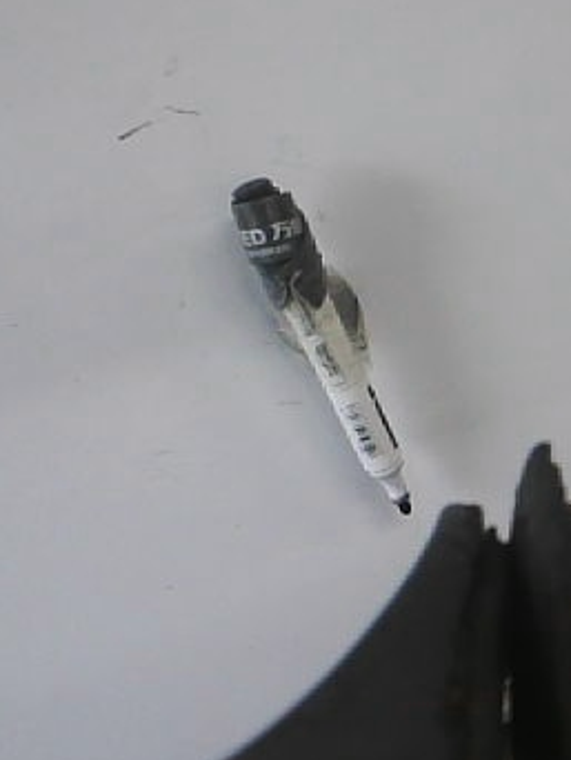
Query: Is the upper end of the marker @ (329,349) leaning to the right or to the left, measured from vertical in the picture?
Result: to the left
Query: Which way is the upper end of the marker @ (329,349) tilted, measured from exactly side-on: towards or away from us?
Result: towards us
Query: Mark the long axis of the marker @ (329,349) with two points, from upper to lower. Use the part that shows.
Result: (249,181) and (407,513)
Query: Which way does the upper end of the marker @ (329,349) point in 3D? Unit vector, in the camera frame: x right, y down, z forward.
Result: x=-0.40, y=-0.79, z=-0.47
